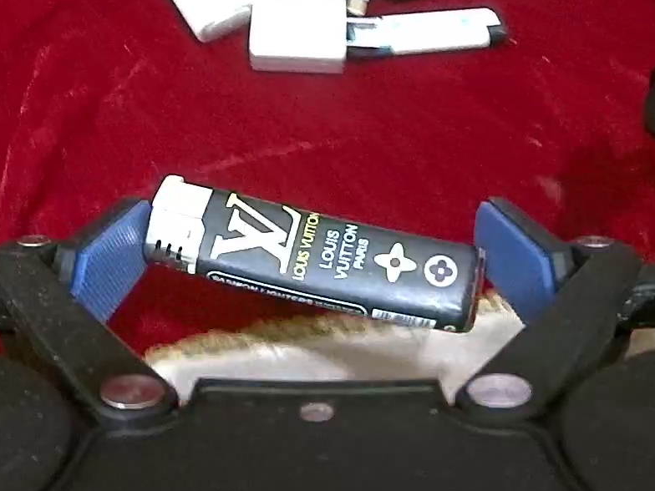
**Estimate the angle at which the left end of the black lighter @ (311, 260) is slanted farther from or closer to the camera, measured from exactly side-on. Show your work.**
Ends: left (146, 210); right (479, 299)
Axis, right to left (right, down, forward): [-0.97, -0.26, 0.04]
Result: 3 degrees farther

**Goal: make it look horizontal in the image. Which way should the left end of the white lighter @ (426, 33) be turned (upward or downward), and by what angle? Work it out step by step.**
Ends: left (346, 40); right (505, 26)
Result: turn it 5 degrees up

